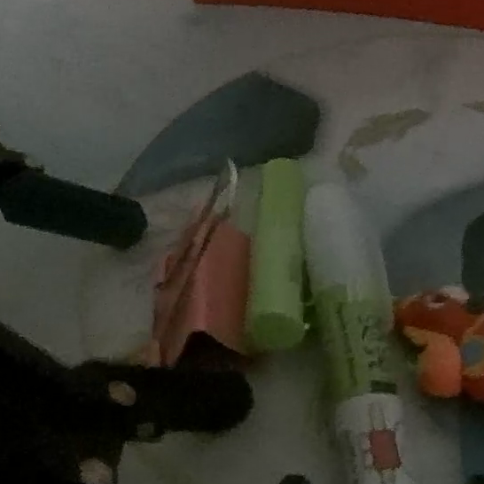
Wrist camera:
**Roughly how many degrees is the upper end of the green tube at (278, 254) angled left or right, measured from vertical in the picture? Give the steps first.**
Ends: upper (284, 158); lower (274, 351)
Result: Right by 3°

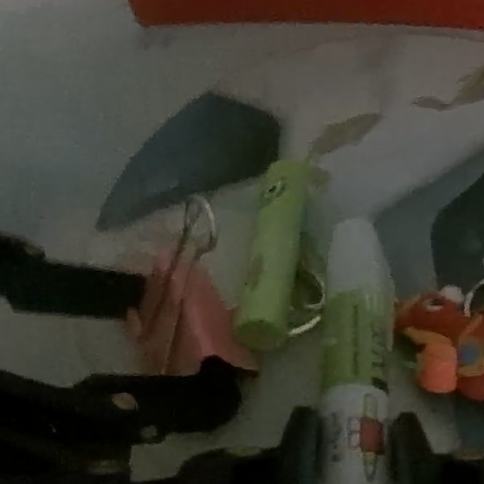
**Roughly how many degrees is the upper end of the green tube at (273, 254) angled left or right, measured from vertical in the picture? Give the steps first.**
Ends: upper (288, 157); lower (259, 351)
Result: Right by 9°

